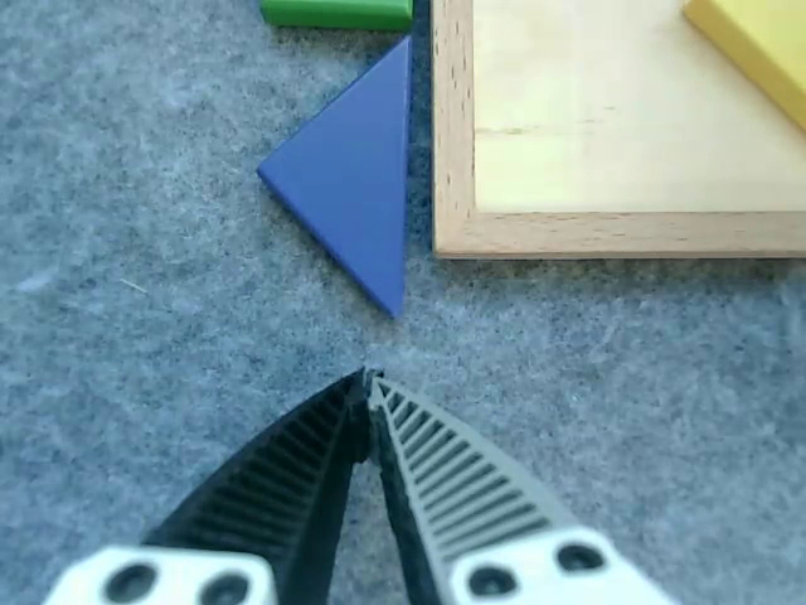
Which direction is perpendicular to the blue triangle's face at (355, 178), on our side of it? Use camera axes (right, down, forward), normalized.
[0.03, -0.07, -1.00]
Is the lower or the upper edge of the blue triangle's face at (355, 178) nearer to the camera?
lower
